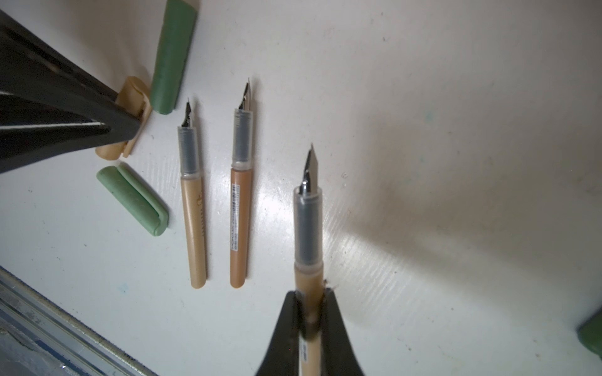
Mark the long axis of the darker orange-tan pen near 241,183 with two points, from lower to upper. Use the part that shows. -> 238,288 and 244,80
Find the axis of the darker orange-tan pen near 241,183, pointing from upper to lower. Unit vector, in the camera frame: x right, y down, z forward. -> (-0.10, 0.95, 0.29)
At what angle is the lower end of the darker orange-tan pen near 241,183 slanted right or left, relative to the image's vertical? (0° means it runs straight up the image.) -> Left by 2°
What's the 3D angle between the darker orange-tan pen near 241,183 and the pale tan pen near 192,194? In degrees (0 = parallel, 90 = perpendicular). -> 3°
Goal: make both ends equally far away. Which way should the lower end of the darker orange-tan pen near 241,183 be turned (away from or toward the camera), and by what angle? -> Turn it toward the camera by 20°
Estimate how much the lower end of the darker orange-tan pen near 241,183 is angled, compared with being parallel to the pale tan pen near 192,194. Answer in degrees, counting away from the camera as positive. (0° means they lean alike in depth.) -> -1
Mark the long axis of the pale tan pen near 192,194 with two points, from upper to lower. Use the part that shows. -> 184,102 and 200,288
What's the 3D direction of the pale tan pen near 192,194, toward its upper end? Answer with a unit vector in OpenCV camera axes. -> (0.07, -0.95, -0.32)
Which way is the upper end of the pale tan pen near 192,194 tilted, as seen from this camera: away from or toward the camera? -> Toward the camera
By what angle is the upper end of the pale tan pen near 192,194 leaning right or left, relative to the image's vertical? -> Left by 5°
